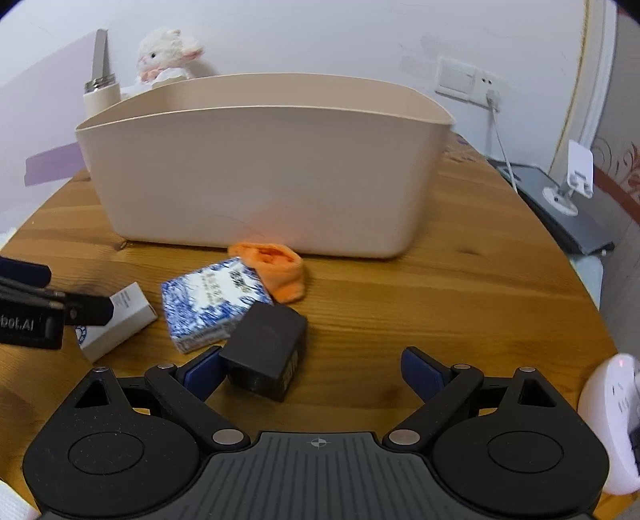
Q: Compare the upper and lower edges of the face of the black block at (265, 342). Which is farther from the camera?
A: upper
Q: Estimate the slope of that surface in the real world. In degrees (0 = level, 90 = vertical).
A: 3°
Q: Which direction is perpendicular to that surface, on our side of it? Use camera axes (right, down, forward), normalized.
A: (0.12, -0.75, -0.65)
